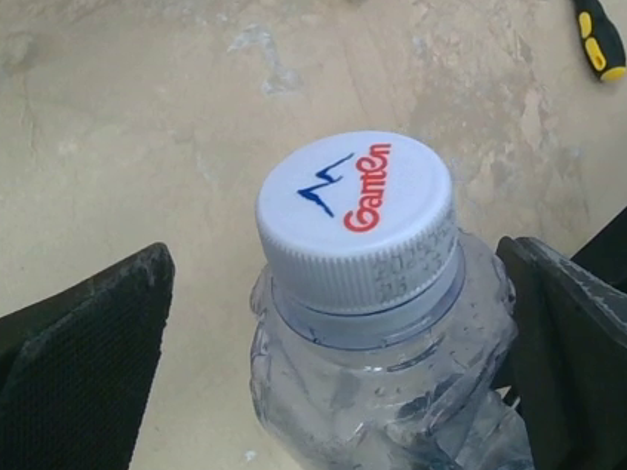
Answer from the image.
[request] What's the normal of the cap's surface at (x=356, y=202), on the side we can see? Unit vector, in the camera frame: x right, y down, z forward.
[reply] [-0.19, -0.67, -0.72]
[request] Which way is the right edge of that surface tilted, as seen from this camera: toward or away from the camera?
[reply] toward
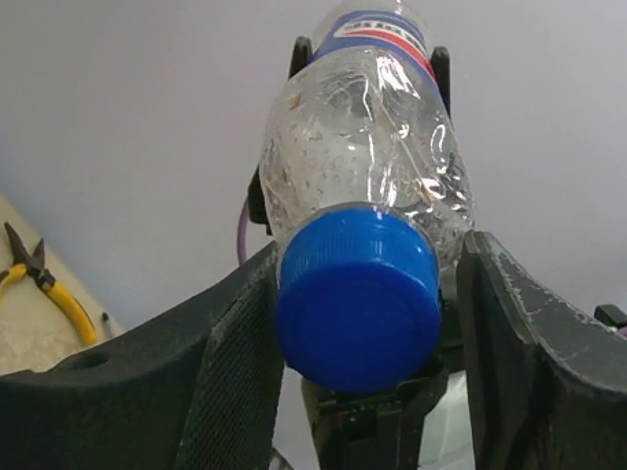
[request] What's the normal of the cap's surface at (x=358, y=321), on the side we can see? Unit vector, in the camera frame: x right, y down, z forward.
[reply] [-0.10, 0.34, -0.93]
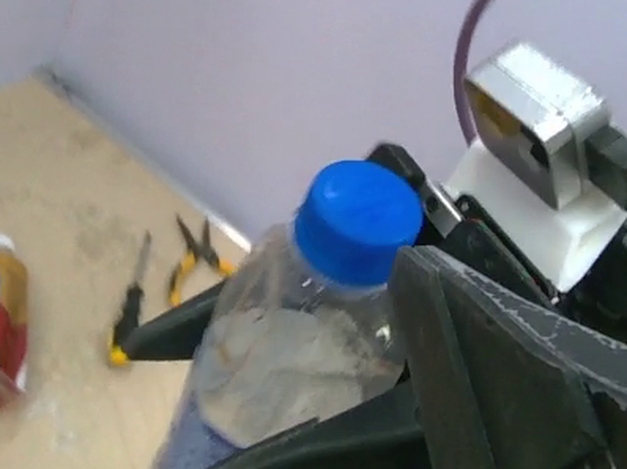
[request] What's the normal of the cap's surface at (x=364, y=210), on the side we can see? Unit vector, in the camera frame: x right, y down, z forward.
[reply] [0.19, -0.57, -0.80]
